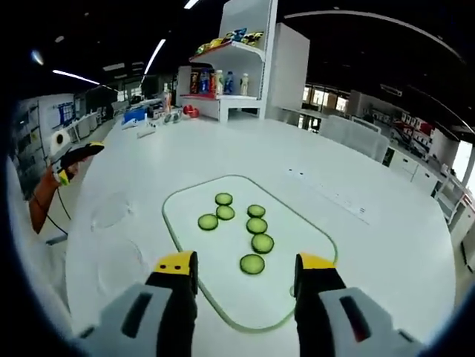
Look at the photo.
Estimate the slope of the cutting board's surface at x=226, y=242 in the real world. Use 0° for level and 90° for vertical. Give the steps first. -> Normal (right, down, forward): [0.06, -0.84, -0.53]
Up: [0.05, -0.85, -0.53]
Result: 0°.
